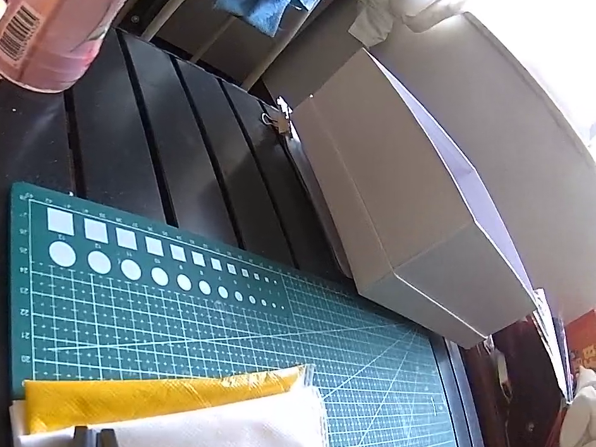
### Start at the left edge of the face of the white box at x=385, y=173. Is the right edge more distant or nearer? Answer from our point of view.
nearer

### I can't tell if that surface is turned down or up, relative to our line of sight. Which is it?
up

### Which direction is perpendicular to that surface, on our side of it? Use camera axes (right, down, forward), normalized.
(-0.62, -0.31, -0.72)

